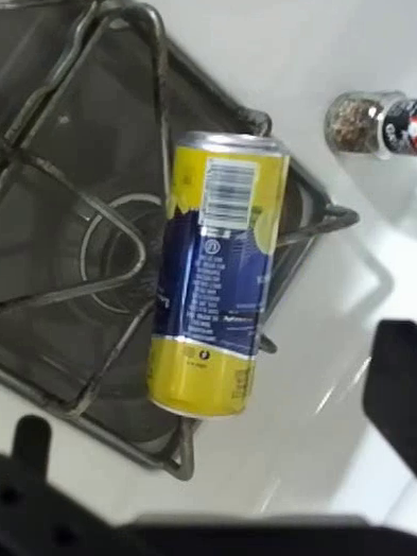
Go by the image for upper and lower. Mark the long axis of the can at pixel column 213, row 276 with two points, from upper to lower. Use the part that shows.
column 226, row 133 and column 200, row 418
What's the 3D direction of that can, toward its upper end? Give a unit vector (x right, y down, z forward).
(0.09, -0.98, -0.18)
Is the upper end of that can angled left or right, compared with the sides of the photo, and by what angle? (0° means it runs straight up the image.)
5° right
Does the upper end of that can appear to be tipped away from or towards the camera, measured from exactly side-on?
Towards
